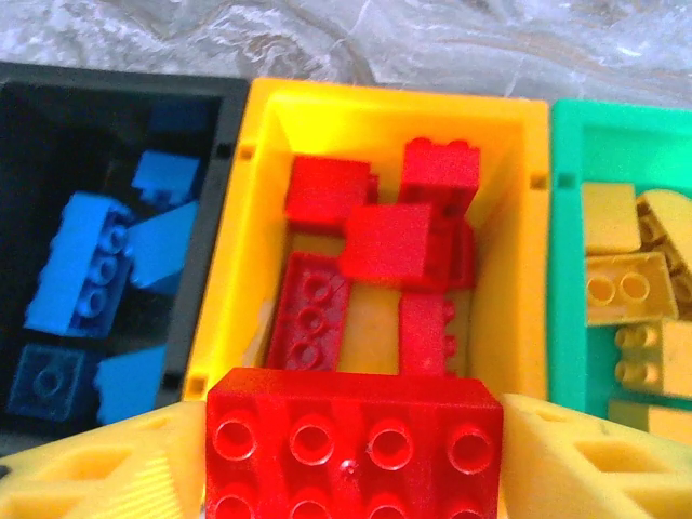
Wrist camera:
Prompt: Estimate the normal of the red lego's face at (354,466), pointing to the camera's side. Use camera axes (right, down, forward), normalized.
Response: [-0.02, 0.03, -1.00]

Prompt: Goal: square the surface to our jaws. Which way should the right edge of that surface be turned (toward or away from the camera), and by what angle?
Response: Turn it 1 degree away from the camera.

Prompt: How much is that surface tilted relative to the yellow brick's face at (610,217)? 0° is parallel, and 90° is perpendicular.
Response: 13 degrees.

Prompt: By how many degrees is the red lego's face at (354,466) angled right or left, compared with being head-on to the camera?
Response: 0 degrees.

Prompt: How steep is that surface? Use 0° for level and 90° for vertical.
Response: 16 degrees.

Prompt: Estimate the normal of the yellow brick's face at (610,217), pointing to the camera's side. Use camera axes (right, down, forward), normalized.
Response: [-0.06, -0.19, -0.98]

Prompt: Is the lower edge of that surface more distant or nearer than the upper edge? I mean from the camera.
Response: Nearer.

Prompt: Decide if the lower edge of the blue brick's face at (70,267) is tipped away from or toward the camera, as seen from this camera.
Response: Toward.

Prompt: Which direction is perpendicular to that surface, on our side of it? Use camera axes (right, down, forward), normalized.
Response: [-0.06, -0.24, -0.97]

